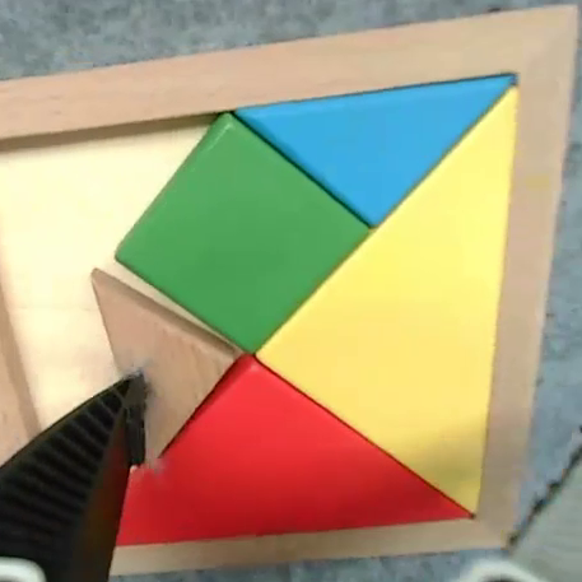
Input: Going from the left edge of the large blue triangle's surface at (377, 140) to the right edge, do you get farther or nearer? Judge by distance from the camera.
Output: Farther
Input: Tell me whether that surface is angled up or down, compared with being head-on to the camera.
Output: Down
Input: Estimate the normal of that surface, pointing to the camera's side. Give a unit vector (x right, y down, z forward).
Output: [0.17, 0.37, -0.91]
